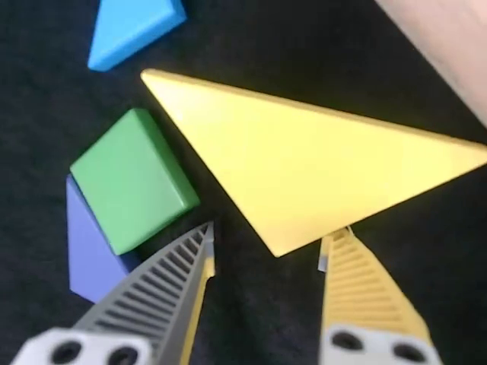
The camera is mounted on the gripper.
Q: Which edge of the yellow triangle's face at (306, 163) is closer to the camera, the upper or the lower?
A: Upper
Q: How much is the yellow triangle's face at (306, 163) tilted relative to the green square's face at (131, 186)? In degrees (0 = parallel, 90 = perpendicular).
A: 4°
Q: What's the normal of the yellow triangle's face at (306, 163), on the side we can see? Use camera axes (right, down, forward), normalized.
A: x=-0.16, y=0.37, z=-0.91
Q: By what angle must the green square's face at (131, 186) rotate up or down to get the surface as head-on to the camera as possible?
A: Turn it 22° up
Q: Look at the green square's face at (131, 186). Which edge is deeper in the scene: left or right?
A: Left
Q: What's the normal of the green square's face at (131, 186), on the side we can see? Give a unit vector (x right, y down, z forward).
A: x=-0.20, y=0.31, z=-0.93
